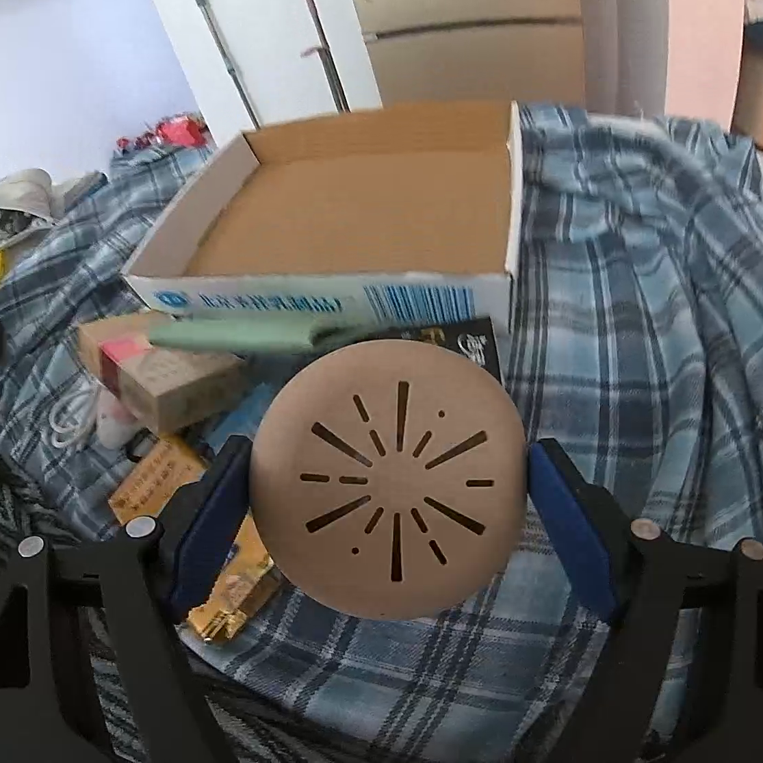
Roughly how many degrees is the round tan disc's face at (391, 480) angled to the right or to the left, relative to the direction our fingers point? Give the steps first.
Normal (right, down, forward): [0.05, -0.21, -0.98]
Fingers: [0.01, -0.37, 0.93]
Result: right by 4 degrees

